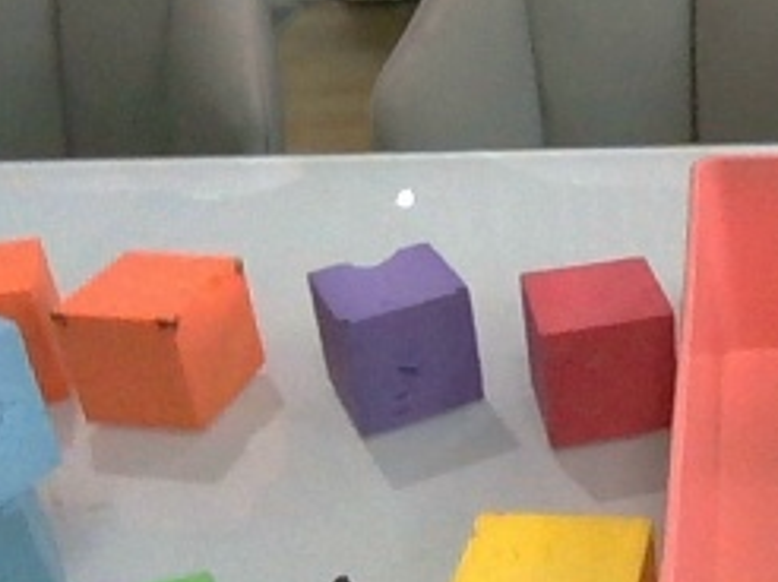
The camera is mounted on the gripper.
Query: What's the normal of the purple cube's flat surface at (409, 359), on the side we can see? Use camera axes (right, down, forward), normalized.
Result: [0.28, 0.44, -0.85]
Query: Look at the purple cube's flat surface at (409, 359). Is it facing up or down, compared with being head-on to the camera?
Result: down
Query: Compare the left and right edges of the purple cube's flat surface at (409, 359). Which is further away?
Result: the right edge
